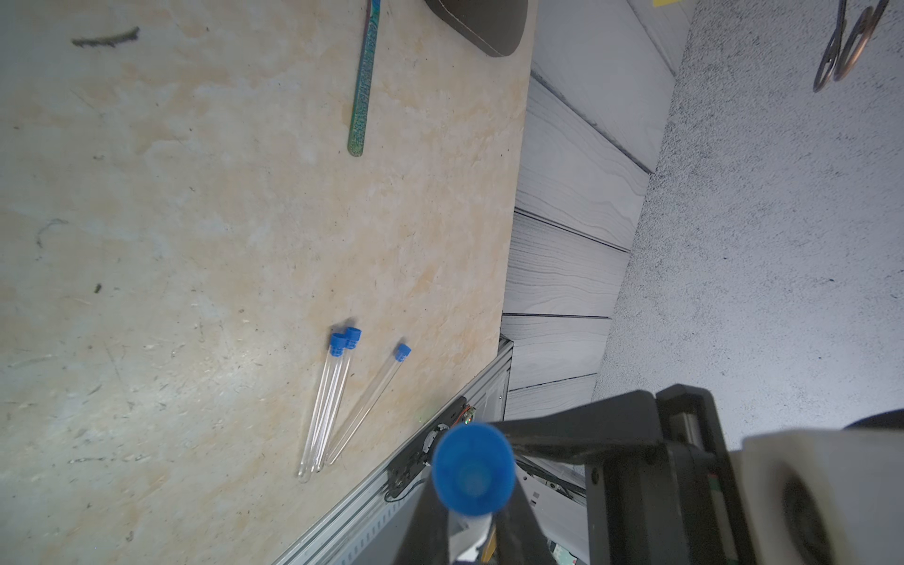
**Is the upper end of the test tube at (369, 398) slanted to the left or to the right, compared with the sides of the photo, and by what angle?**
34 degrees to the right

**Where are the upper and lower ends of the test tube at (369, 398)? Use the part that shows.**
(406, 345) and (326, 461)

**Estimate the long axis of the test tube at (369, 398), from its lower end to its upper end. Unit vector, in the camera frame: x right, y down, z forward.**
(0.53, -0.73, 0.43)

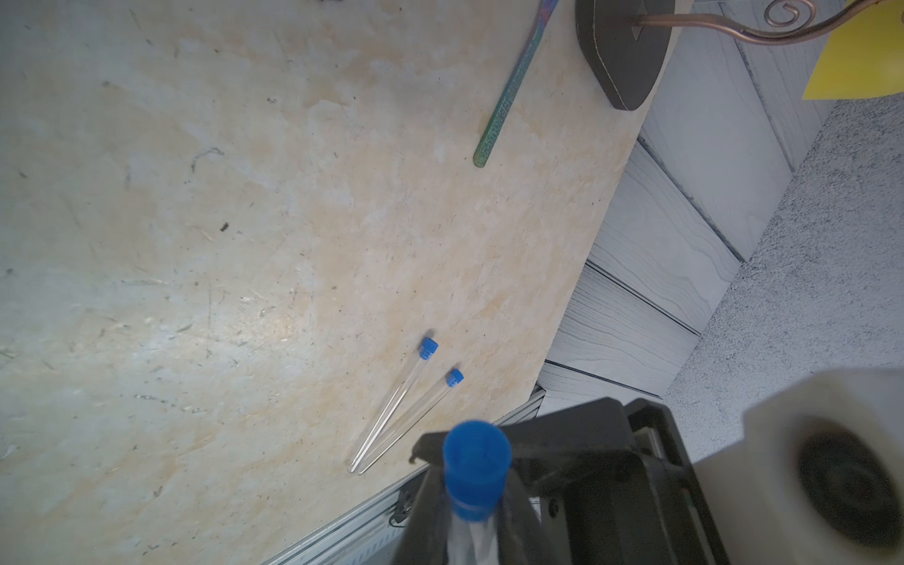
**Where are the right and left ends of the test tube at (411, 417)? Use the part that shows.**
(459, 370) and (355, 471)

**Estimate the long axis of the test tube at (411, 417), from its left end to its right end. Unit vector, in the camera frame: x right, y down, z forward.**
(0.73, -0.54, 0.41)

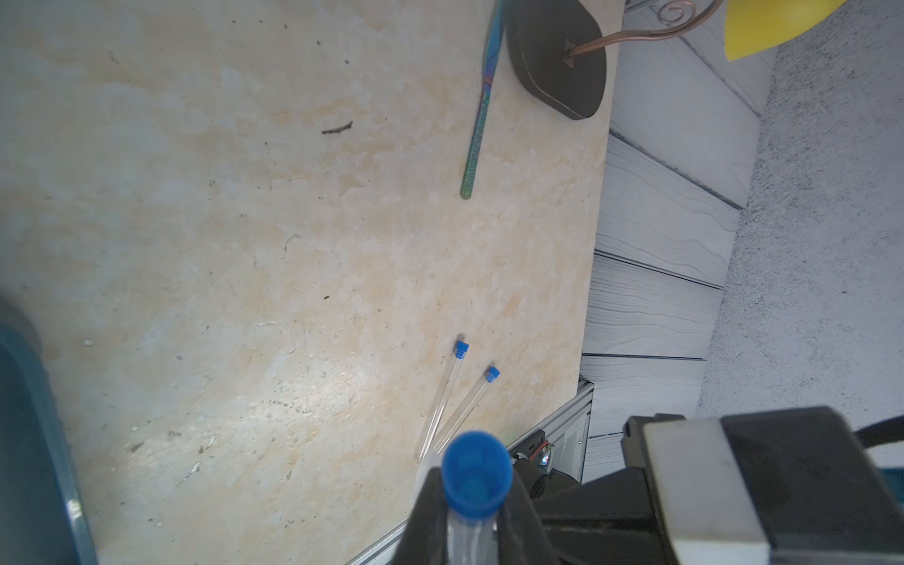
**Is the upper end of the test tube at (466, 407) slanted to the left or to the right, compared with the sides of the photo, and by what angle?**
35 degrees to the right

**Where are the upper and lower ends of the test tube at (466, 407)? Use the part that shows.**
(495, 366) and (435, 450)

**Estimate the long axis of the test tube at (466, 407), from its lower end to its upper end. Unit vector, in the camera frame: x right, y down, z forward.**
(0.63, -0.68, 0.36)

